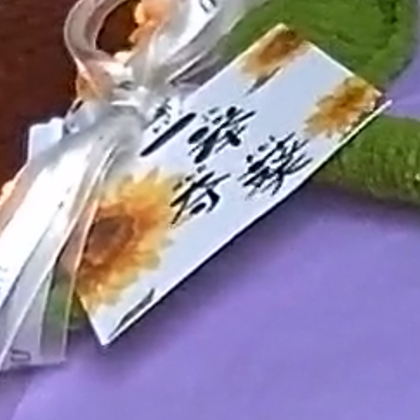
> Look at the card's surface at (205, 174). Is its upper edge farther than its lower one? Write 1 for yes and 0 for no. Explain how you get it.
Normal (right, down, forward): [-0.55, -0.65, -0.53]
Result: 1
